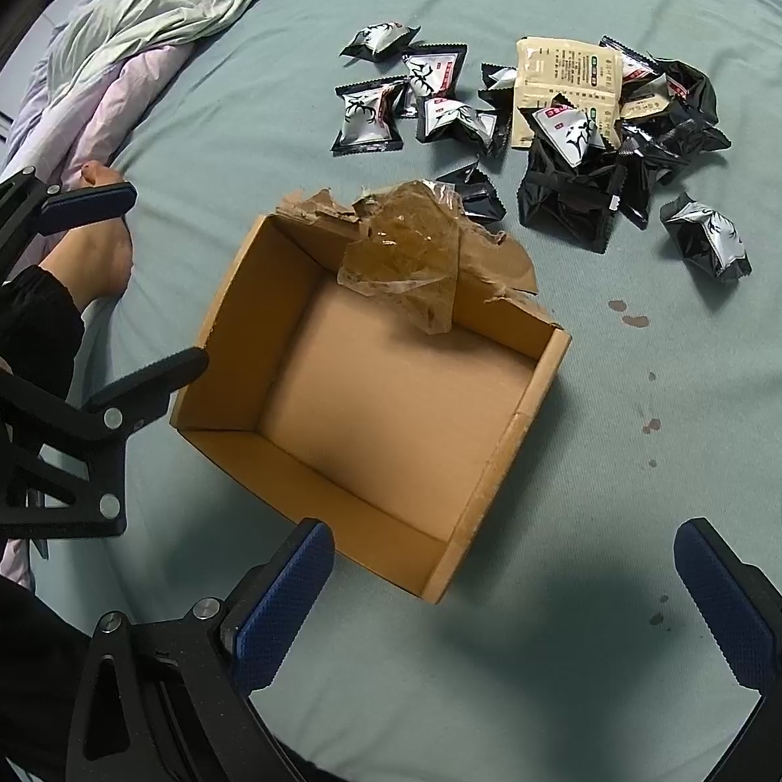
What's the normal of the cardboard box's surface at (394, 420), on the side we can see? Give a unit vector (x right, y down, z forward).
[-0.38, -0.19, -0.91]
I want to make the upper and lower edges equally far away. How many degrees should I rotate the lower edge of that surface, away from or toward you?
Turn it 8° away from me
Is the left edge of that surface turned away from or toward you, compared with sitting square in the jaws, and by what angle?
7° away
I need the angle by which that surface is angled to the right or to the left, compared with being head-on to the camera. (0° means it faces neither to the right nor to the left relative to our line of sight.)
22° left
